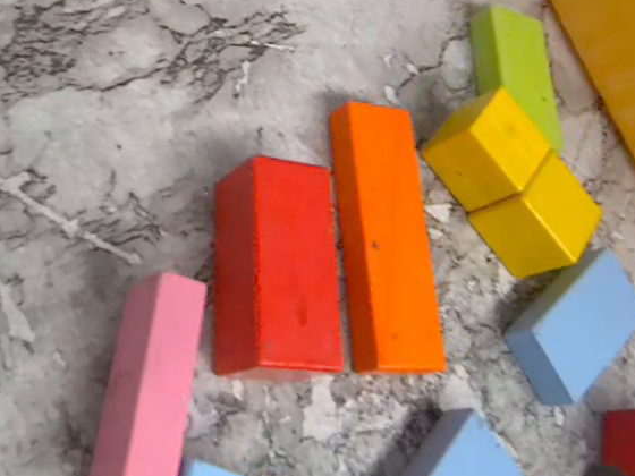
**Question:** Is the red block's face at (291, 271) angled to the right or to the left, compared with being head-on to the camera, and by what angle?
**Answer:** 33° to the right.

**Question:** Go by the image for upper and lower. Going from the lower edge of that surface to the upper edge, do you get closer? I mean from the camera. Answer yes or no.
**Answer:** No.

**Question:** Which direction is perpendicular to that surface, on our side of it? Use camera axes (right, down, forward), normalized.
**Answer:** [0.57, -0.21, -0.80]

